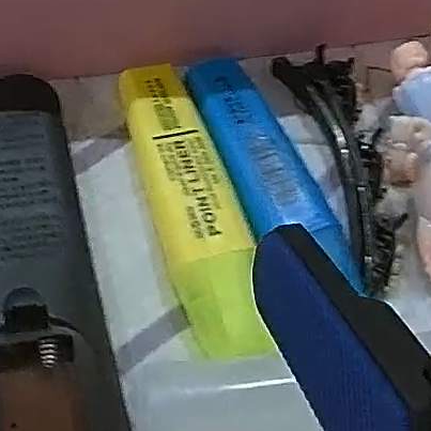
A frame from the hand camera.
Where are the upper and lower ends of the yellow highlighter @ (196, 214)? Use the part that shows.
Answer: (143, 64) and (242, 365)
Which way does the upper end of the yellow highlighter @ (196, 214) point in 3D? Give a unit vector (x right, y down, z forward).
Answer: x=-0.31, y=-0.86, z=0.40
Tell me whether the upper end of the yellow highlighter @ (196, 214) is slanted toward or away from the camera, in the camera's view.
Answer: Away from the camera
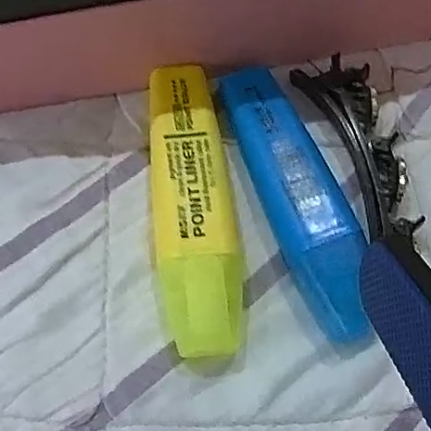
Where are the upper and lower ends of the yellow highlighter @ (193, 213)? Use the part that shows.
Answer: (175, 66) and (208, 358)
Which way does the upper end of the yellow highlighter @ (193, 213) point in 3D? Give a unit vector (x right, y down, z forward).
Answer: x=-0.13, y=-0.91, z=0.40
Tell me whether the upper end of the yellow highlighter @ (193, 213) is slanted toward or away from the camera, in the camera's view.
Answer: Away from the camera
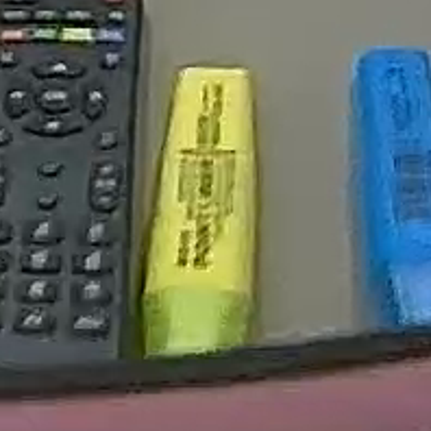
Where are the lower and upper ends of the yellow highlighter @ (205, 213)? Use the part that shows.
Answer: (191, 359) and (218, 66)
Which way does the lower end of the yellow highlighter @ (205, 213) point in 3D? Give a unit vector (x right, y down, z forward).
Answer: x=-0.06, y=0.83, z=-0.56
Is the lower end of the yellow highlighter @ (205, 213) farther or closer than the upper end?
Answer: Closer
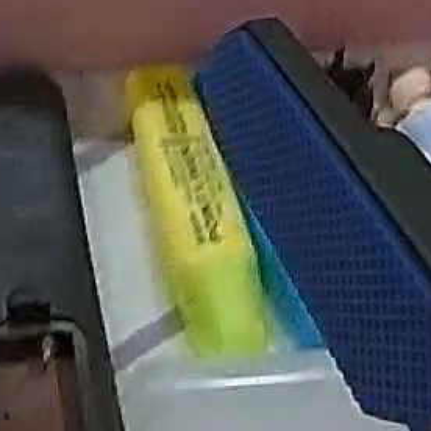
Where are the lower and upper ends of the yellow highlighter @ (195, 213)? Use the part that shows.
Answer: (236, 362) and (149, 64)
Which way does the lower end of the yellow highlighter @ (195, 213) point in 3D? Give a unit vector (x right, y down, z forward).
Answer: x=0.29, y=0.86, z=-0.41
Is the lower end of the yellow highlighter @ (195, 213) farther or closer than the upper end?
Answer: Closer
